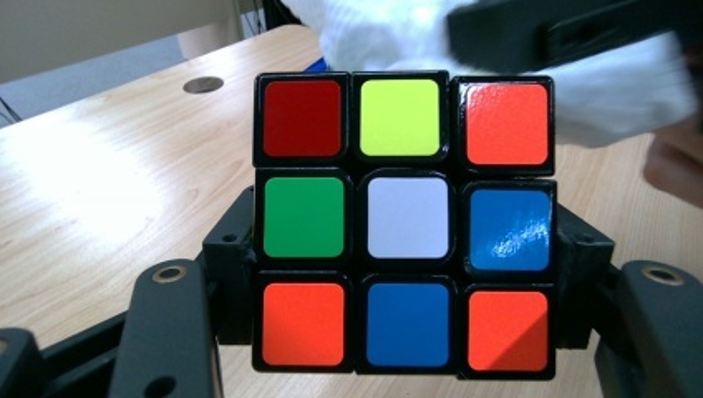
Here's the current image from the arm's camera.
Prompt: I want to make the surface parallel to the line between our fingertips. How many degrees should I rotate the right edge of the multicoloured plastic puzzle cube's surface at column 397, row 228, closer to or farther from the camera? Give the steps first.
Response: Normal (right, down, forward): (-0.04, 0.04, -1.00)
Line between the fingertips: (1.00, 0.00, 0.00)
Result: Turn it 2° farther from the camera.

